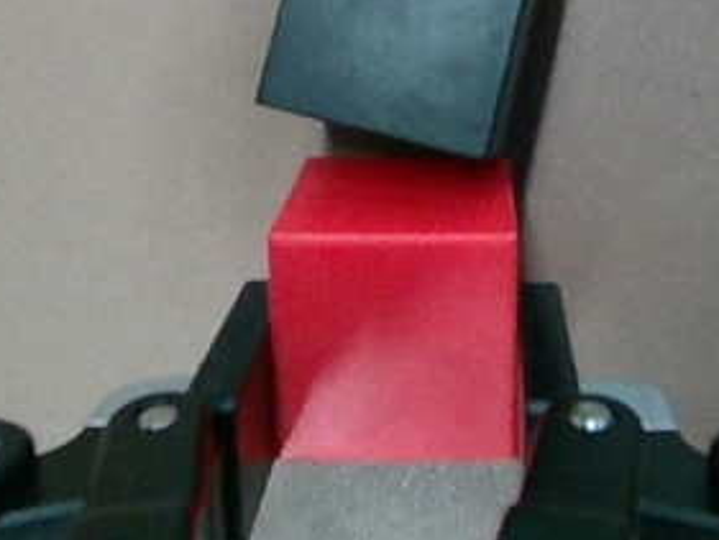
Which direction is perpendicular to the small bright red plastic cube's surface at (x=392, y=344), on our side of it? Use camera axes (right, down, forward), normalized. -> [-0.11, 0.37, -0.92]
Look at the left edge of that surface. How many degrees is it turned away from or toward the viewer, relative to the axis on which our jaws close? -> 1° away from the viewer
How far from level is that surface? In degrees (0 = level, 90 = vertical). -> 13°
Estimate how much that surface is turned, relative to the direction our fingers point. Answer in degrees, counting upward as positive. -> -2
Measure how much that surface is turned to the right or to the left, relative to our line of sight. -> 5° to the left
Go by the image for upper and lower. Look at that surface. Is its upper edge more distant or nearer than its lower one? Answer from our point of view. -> nearer
